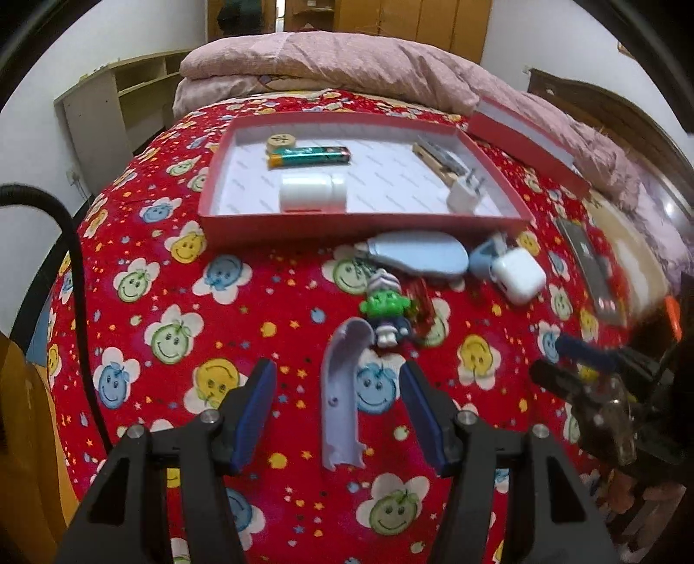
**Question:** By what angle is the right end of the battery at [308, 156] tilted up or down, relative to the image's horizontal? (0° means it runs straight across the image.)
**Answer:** 3 degrees up

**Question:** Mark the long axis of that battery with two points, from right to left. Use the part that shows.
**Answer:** [350, 155] and [266, 159]

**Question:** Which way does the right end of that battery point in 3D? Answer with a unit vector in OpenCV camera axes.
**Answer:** x=0.97, y=-0.10, z=0.21

